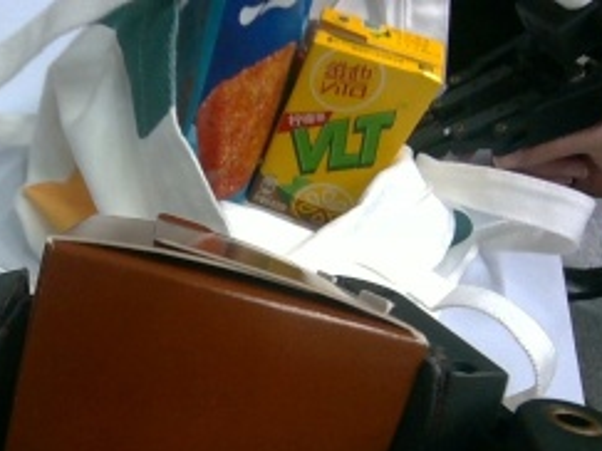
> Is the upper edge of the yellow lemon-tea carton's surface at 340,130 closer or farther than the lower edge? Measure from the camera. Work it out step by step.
Normal (right, down, forward): x=-0.14, y=0.63, z=-0.77
Result: closer
